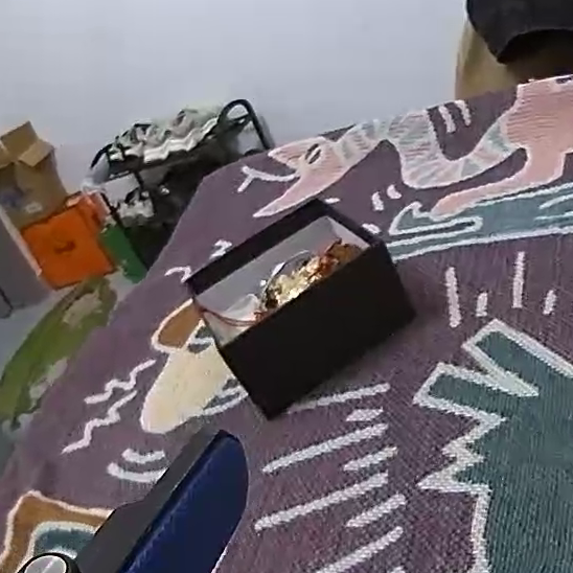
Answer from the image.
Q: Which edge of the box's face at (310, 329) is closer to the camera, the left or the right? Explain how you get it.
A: Normal (right, down, forward): x=0.35, y=0.36, z=-0.87
Result: Left.
